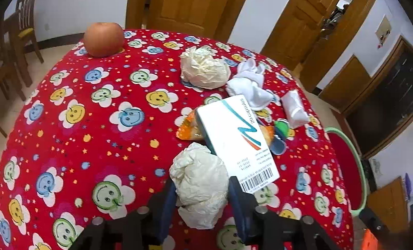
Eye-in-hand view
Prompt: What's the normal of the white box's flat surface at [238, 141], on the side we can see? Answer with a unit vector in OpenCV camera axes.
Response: (0.25, -0.34, -0.90)

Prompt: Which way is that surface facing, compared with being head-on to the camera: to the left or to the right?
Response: Right

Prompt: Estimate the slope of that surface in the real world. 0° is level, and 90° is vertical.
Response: 17°

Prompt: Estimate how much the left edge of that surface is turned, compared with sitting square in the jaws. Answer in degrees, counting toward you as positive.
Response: 13

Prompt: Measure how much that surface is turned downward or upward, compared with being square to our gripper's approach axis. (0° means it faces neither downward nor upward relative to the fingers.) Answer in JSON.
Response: {"direction": "up", "degrees": 31}

